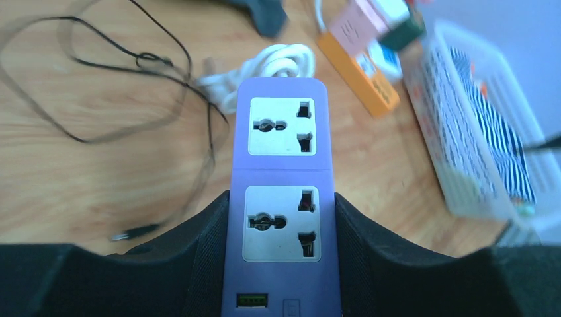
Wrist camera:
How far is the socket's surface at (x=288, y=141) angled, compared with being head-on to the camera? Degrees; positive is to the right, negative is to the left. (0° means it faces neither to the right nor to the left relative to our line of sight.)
2
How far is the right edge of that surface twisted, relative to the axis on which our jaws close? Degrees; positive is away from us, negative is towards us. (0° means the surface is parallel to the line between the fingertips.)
1
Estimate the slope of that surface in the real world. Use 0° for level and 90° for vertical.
30 degrees
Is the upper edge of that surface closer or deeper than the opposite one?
deeper
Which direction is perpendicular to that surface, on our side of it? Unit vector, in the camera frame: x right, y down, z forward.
[0.00, -0.40, -0.91]
